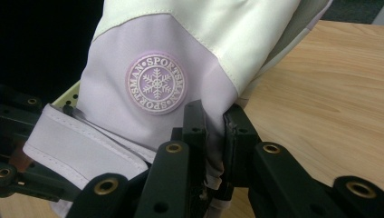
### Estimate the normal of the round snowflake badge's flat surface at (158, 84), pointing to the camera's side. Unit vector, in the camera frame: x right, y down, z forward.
x=0.00, y=0.21, z=-0.98

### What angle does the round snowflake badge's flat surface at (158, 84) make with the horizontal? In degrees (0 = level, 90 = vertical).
52°.

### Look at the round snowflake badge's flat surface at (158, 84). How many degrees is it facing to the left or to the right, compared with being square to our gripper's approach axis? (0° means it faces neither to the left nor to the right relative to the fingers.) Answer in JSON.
{"direction": "none", "degrees": 0}

